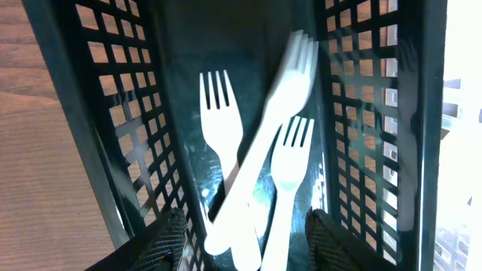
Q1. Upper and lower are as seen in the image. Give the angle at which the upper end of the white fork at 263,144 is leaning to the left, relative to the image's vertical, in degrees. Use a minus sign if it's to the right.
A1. -26

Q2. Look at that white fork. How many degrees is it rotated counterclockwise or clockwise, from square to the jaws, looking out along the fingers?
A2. CW by 24°

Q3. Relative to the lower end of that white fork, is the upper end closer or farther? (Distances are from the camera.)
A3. closer

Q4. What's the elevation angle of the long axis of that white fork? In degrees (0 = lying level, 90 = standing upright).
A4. 0°

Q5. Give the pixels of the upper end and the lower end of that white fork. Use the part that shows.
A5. 315,37 and 212,250

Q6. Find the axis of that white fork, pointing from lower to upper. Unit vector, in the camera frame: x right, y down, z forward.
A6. [0.40, -0.88, -0.24]

